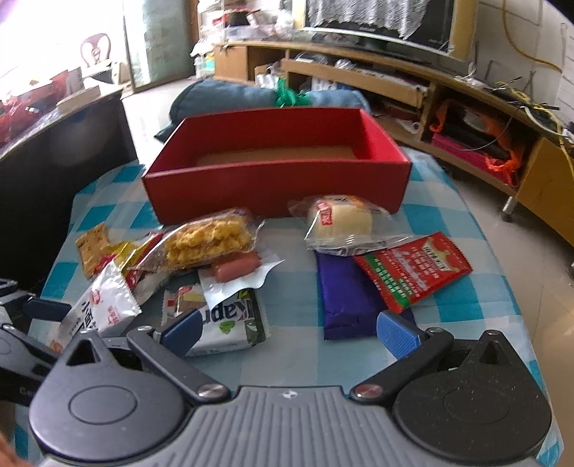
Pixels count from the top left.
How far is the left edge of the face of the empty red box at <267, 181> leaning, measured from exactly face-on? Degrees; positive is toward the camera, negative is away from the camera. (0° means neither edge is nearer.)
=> 0
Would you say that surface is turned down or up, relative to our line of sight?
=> down
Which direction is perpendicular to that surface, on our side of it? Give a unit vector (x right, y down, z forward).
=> x=0.07, y=0.67, z=-0.74
